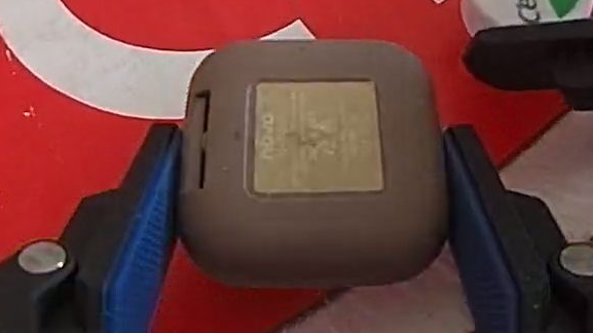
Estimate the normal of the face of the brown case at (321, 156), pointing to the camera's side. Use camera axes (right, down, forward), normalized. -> (-0.02, -0.32, -0.95)
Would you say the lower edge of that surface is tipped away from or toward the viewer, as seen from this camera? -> toward
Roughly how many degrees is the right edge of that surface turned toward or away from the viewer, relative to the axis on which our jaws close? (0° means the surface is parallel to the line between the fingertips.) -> toward by 1 degree
